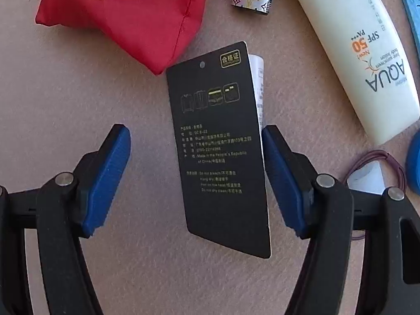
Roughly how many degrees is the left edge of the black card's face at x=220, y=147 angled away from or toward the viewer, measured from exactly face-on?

32 degrees away.

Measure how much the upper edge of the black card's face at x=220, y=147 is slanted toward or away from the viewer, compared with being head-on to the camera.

8 degrees toward.

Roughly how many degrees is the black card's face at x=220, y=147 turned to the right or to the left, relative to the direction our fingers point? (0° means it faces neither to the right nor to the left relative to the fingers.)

41 degrees left.

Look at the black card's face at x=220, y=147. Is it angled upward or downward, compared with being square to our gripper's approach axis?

Up.

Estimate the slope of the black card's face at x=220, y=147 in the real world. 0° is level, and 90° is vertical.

30 degrees.

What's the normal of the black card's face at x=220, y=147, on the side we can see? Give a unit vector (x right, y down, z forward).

x=-0.56, y=0.14, z=-0.81

